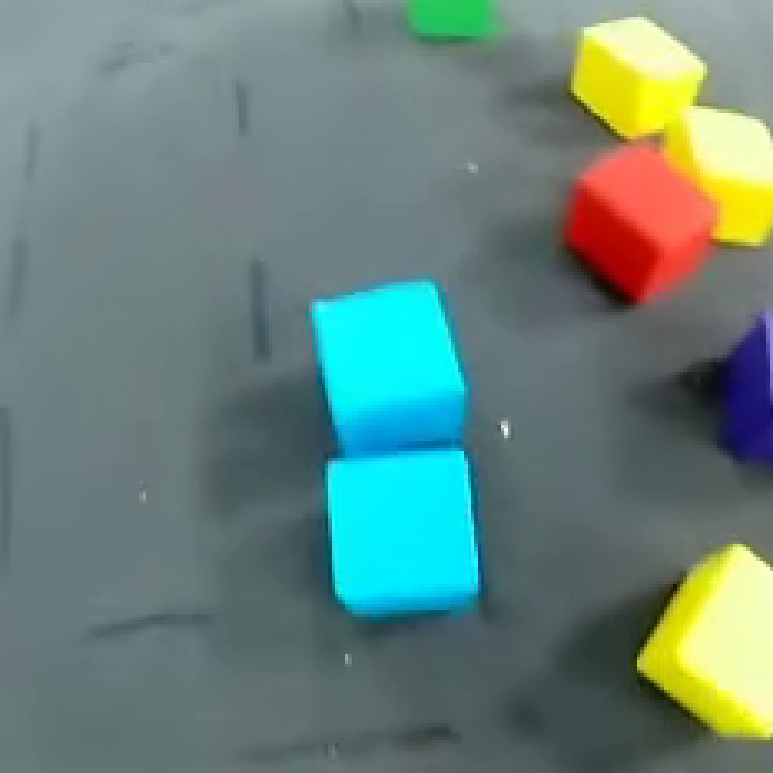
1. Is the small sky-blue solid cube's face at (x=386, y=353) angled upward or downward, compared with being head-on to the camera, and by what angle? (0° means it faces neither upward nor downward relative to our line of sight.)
Upward by 28°.
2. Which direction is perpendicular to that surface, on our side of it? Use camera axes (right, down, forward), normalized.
(-0.05, -0.43, -0.90)
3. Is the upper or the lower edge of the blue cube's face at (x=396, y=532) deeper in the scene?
The upper edge.
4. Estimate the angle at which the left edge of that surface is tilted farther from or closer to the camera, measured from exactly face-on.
Farther from the camera by 2°.
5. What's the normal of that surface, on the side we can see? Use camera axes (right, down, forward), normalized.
(-0.05, -0.42, -0.91)
